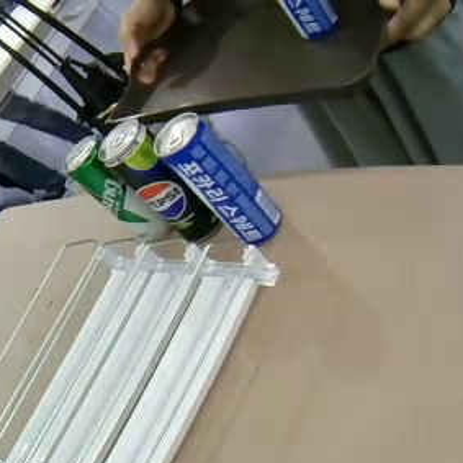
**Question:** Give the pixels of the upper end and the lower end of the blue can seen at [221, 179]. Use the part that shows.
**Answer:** [170, 120] and [270, 239]

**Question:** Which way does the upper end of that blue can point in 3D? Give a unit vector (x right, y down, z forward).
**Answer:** [-0.55, -0.66, -0.51]

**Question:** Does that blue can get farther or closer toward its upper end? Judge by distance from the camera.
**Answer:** closer

